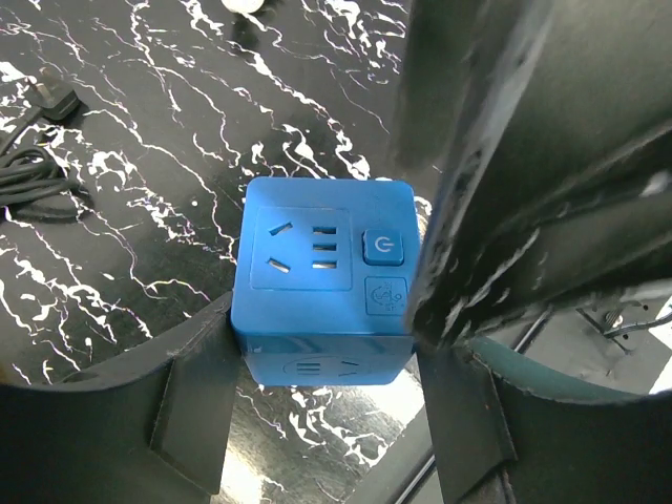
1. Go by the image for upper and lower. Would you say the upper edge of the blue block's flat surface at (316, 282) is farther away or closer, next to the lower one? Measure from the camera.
Farther away
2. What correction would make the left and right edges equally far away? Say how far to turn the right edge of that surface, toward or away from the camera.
Turn it 1° toward the camera
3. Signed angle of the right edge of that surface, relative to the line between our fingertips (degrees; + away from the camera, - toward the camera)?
3
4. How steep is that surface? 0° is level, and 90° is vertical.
17°
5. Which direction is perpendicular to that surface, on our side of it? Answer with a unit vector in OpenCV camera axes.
x=0.05, y=-0.52, z=-0.85
